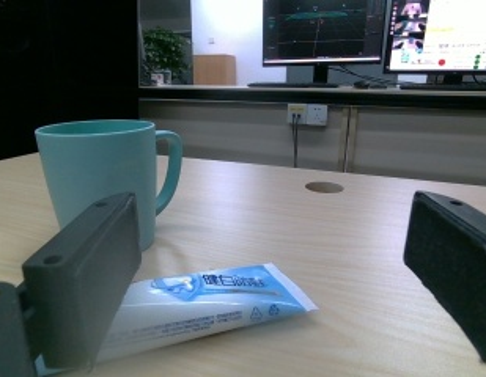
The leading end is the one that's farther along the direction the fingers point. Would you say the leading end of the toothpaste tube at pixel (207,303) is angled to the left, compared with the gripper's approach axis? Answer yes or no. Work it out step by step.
Ends: right (309,280); left (95,329)
Axis, left to right (right, down, forward): x=0.87, y=-0.05, z=0.49
Fingers: x=0.00, y=-0.31, z=0.95
Result: No
